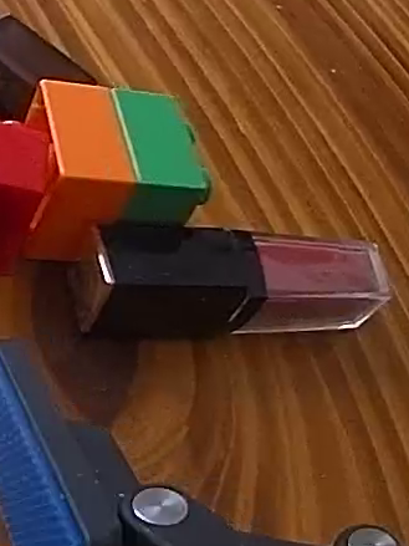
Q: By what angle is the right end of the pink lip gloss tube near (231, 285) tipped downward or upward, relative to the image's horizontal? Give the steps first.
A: Ends: right (390, 285); left (69, 281)
Result: 1° down
